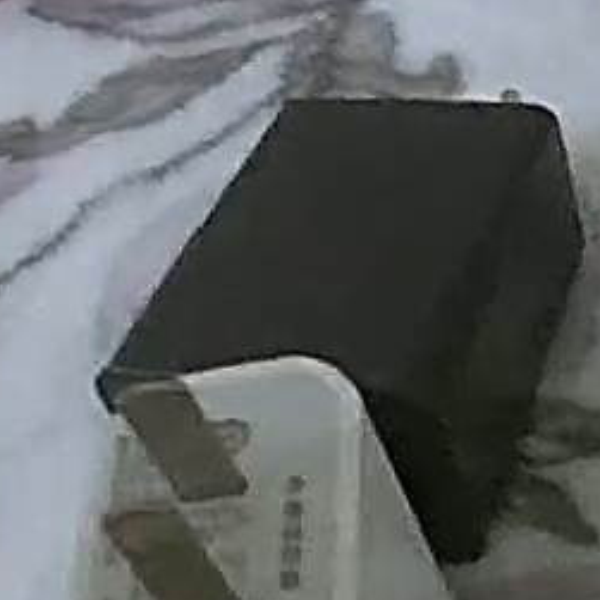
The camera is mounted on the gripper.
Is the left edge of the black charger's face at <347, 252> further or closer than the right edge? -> further
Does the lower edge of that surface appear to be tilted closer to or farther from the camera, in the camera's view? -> closer
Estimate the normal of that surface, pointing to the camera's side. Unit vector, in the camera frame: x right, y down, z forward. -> (-0.31, -0.71, -0.63)
